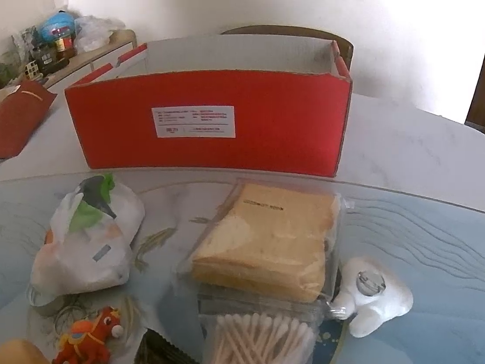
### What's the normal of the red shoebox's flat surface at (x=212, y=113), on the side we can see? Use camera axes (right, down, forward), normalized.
[-0.18, 0.62, -0.76]

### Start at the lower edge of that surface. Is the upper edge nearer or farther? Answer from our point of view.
Nearer

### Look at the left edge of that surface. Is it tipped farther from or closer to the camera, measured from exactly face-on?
Farther

